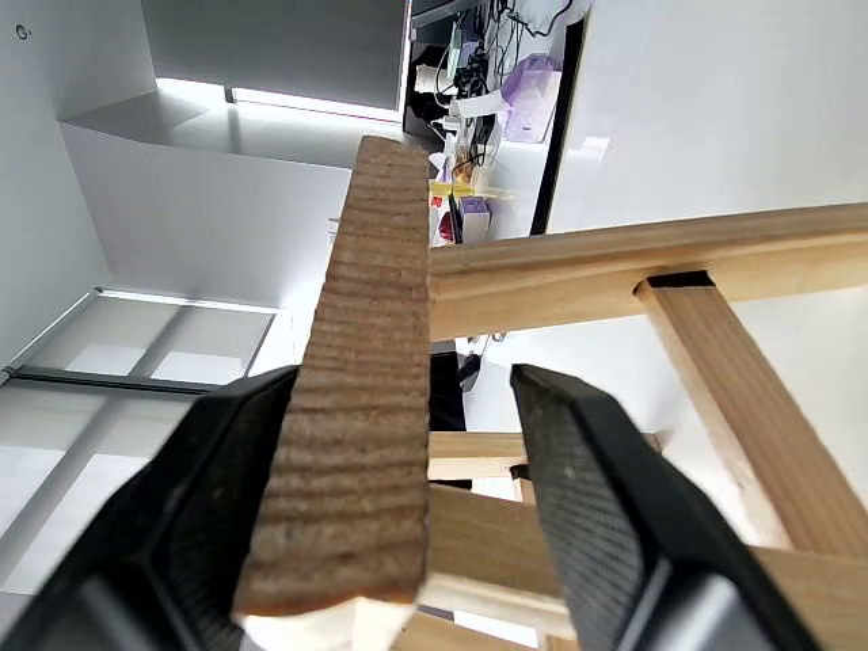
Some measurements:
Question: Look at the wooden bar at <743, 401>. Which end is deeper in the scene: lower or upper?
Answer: upper

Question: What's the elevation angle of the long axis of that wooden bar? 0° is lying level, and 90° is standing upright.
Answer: 3°

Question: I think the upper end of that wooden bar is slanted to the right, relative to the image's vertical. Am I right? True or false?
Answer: false

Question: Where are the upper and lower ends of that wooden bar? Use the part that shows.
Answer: <662, 272> and <839, 564>

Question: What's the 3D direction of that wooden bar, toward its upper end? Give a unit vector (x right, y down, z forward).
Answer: x=-0.06, y=-0.74, z=0.67

